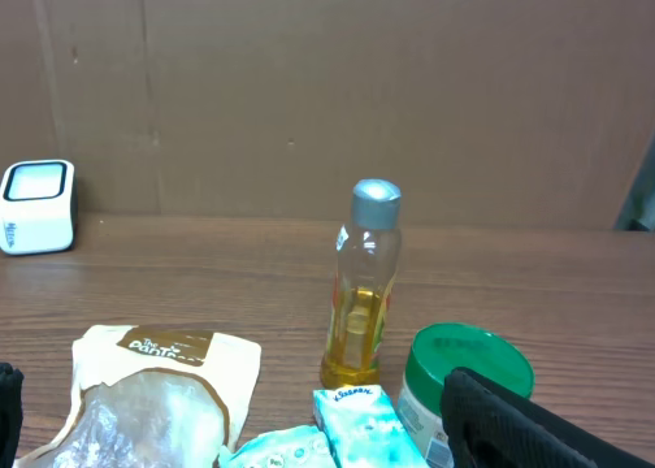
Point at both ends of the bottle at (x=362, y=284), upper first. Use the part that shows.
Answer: (x=377, y=180) and (x=346, y=393)
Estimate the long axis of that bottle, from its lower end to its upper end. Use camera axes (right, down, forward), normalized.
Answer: [0.11, -0.95, -0.30]
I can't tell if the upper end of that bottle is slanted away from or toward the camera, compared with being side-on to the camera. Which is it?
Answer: Toward.
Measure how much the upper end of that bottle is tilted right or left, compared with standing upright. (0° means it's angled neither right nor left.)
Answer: 0°.
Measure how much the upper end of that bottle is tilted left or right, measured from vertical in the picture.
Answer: Right by 8°.
